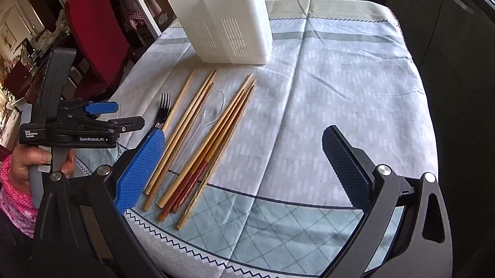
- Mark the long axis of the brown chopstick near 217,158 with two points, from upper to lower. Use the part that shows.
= 254,84 and 178,229
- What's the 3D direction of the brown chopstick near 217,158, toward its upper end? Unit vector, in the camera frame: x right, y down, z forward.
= x=0.40, y=-0.86, z=0.31
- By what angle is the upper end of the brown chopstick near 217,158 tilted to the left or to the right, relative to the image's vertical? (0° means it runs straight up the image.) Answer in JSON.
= {"direction": "right", "degrees": 28}
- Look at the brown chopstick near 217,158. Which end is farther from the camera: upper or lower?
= the upper end
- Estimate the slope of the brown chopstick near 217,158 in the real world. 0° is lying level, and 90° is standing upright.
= 1°
